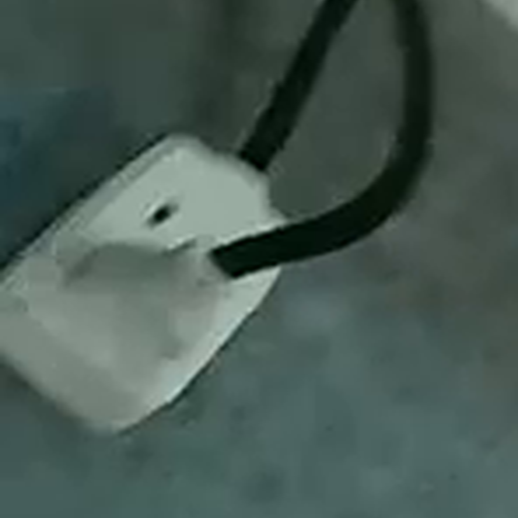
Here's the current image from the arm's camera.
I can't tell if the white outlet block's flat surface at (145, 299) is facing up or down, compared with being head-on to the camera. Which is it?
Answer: up
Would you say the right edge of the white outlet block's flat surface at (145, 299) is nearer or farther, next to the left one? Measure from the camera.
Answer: farther
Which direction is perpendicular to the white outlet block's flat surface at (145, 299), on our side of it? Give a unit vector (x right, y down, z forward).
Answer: x=0.59, y=-0.45, z=-0.67
